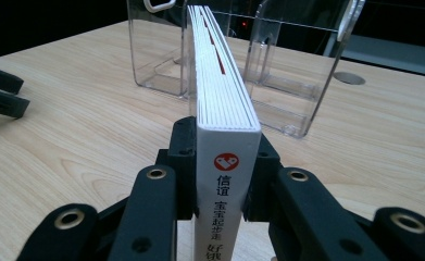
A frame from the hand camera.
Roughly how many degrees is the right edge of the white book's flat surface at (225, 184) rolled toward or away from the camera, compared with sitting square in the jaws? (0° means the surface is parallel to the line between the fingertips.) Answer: away by 1 deg
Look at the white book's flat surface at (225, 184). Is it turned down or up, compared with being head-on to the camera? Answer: down
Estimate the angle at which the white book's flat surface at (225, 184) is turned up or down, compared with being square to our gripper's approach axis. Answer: down by 12 deg
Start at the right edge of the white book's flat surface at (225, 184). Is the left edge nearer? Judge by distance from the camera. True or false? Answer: true
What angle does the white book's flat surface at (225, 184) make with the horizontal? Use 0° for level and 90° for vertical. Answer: 82 deg
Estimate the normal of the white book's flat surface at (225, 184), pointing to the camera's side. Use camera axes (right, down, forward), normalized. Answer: (0.09, 0.50, -0.86)
